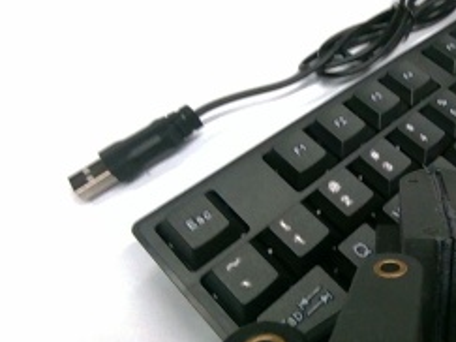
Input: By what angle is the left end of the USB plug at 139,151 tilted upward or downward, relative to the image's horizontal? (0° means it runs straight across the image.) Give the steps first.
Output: Ends: left 75,193; right 195,114
Result: Down by 33 degrees.
